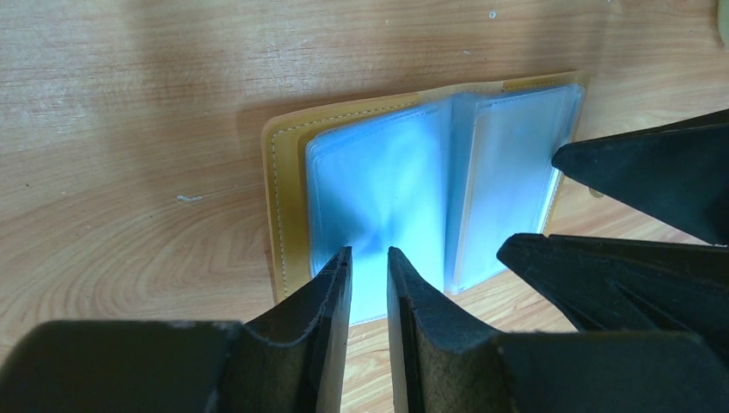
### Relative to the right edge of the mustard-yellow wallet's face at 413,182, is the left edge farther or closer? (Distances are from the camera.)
Closer.

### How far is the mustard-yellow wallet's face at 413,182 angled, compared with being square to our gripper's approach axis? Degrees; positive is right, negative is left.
28

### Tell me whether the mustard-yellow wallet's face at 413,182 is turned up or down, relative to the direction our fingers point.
Up.

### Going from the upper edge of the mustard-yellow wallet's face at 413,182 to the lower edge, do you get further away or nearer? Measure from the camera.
Further away.

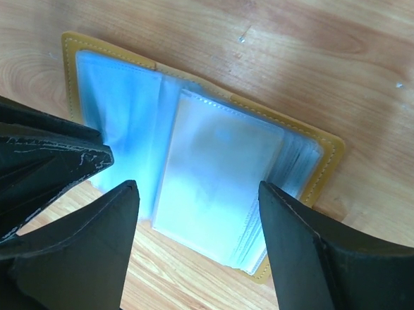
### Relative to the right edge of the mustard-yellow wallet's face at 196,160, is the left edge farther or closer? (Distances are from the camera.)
Farther.

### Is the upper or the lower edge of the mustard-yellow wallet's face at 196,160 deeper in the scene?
Lower.

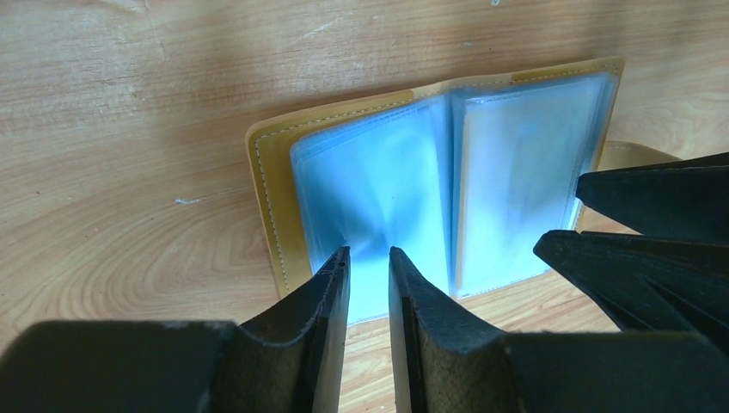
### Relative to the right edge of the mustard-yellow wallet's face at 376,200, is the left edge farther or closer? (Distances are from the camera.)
Closer.

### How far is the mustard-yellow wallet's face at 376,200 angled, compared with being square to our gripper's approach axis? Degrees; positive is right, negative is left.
19

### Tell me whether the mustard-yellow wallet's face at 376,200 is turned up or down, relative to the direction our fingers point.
Up.

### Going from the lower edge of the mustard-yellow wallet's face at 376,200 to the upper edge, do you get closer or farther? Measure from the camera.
Closer.

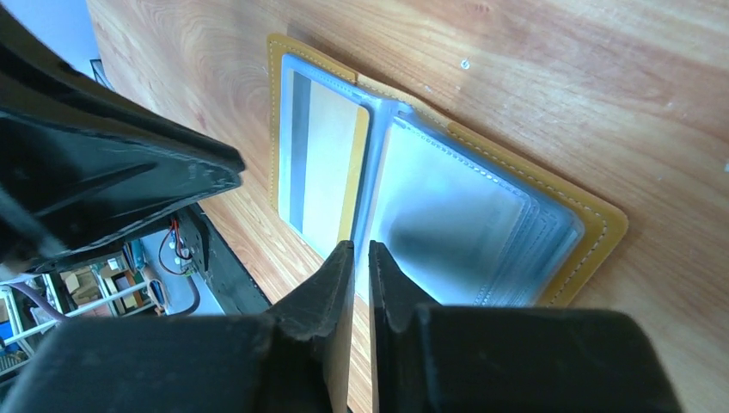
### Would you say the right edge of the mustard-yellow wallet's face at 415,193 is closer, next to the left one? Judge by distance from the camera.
Yes.

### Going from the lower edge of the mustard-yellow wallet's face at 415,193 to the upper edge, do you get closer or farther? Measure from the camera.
Closer.

